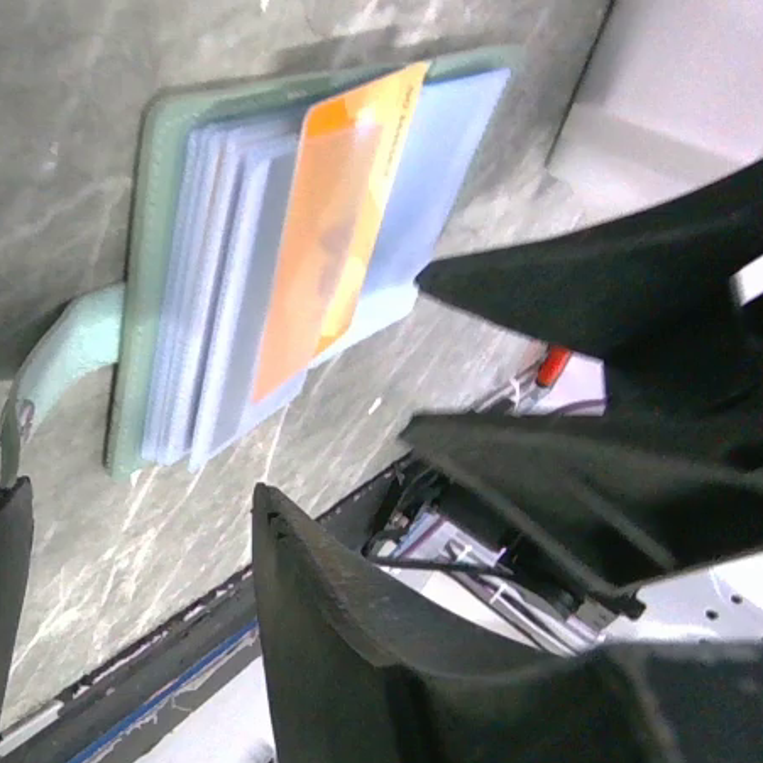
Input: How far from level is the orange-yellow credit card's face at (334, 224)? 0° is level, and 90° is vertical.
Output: 3°
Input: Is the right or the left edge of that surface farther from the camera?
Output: the right edge
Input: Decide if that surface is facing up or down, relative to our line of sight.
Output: down
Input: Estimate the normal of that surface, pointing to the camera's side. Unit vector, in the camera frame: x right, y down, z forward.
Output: (0.84, 0.48, -0.27)
